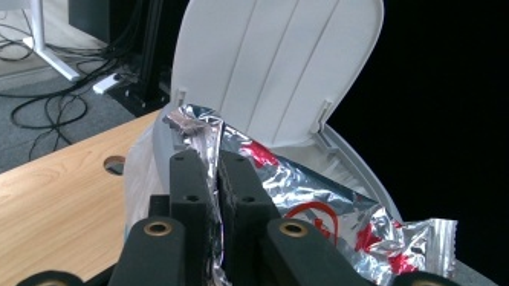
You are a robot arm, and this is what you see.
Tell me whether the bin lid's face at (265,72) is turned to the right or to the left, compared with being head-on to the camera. To the right
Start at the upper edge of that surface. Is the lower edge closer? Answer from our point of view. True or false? False
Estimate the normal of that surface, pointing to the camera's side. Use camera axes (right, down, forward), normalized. x=0.41, y=0.60, z=-0.69
